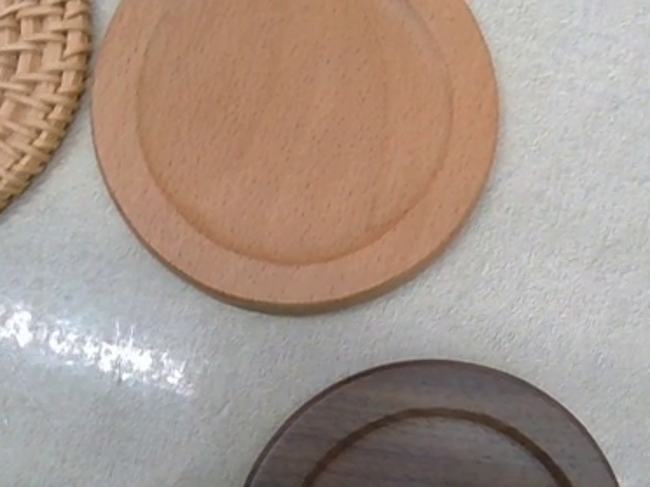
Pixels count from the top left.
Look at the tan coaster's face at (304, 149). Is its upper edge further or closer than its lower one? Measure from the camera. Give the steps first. Normal (right, down, forward): (-0.03, -0.28, -0.96)
Result: Further.
